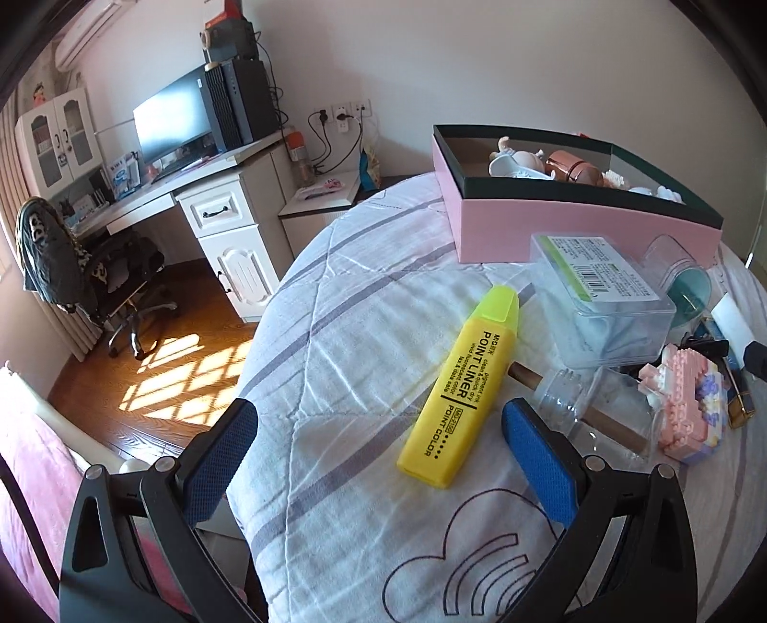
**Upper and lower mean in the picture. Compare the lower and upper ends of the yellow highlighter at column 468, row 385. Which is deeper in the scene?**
Upper

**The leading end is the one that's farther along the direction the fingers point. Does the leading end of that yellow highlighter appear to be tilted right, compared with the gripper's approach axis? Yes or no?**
Yes

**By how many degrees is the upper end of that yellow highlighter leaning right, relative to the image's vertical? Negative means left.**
24

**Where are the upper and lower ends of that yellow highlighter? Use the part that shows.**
column 506, row 286 and column 420, row 481

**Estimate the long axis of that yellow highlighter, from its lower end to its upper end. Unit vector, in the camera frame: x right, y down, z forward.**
(0.49, -0.67, 0.56)

